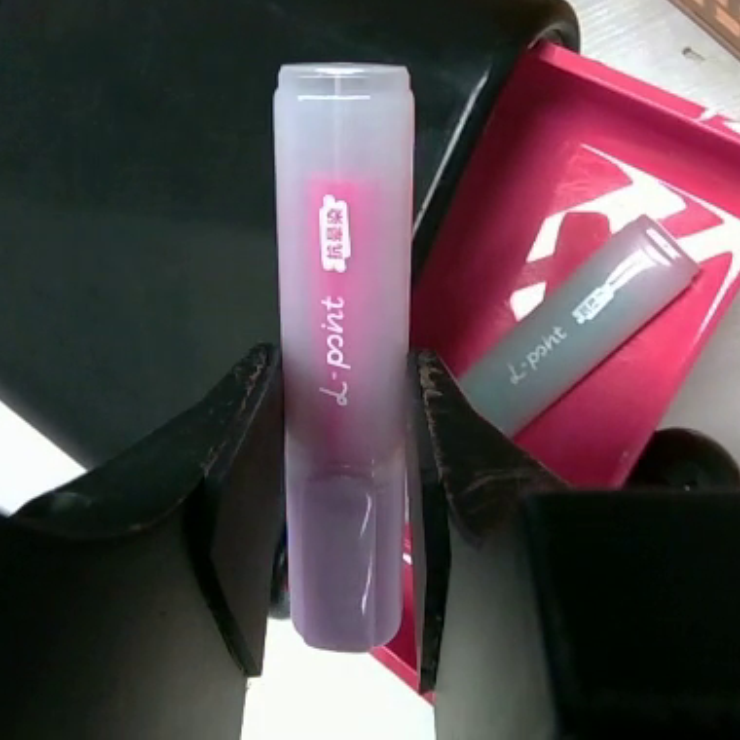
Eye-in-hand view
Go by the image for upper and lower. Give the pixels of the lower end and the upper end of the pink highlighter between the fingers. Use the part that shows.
349,651 and 342,64
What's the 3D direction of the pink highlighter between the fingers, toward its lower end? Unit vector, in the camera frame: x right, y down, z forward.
x=0.00, y=0.94, z=0.35
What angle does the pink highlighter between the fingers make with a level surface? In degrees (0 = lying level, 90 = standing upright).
14 deg
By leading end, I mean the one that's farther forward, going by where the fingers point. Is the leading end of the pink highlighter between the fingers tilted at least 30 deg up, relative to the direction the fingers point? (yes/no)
yes
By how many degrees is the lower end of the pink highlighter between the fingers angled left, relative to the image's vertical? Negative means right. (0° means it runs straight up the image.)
-1
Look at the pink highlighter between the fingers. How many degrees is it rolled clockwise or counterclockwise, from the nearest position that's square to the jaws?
0 deg
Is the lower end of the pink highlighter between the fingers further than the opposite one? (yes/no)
yes
